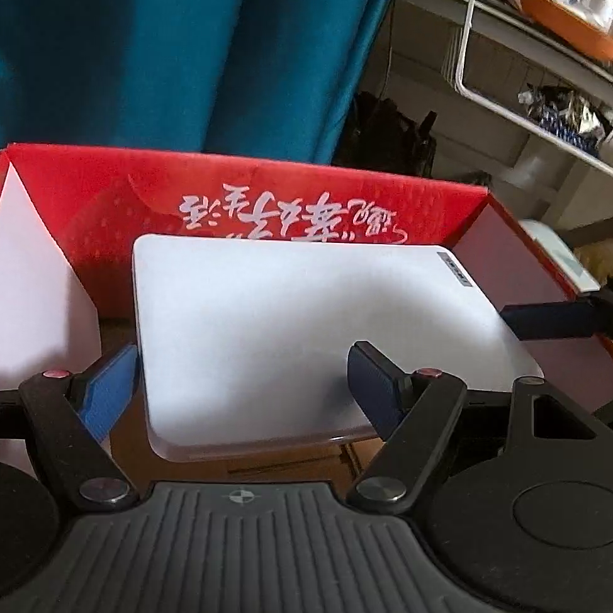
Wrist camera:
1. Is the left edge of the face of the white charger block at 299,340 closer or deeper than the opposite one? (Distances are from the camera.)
Closer.
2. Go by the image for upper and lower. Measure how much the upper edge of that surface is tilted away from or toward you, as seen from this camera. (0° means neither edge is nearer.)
Away from me by 39 degrees.
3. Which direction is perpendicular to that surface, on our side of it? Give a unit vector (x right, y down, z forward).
[0.33, -0.65, -0.69]
